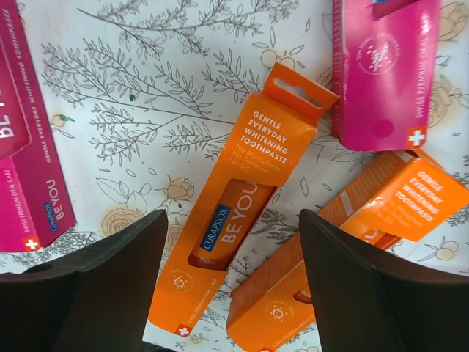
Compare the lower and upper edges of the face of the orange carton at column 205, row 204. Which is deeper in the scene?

Lower

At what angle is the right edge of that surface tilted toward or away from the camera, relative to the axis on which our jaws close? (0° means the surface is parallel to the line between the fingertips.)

Toward by 7 degrees

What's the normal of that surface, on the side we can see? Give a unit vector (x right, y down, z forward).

[-0.13, 0.31, -0.94]

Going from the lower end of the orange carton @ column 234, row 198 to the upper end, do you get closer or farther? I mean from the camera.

Closer

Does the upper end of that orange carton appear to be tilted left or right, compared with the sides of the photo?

Right

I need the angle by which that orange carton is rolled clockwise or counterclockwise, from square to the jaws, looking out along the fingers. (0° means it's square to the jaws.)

Clockwise by 30 degrees

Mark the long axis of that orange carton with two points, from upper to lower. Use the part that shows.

column 304, row 76 and column 161, row 328

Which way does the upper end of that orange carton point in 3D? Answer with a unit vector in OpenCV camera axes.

[0.45, -0.83, -0.33]

